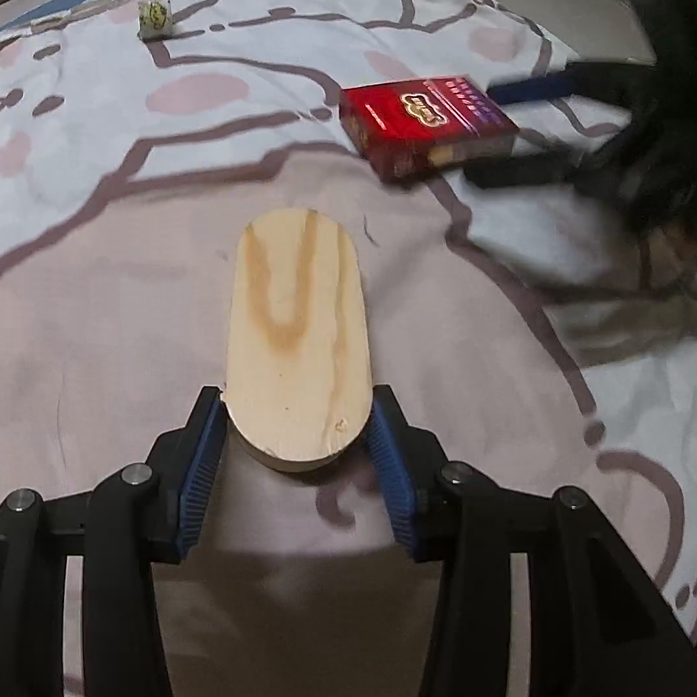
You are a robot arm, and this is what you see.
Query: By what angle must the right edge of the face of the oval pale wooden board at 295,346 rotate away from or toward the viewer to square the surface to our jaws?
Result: turn it 2 deg toward the viewer
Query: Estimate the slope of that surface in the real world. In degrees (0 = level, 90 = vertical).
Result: 5 deg
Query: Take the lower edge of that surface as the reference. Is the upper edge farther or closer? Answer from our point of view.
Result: farther
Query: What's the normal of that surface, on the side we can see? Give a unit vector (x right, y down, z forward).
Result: (0.17, -0.43, -0.89)
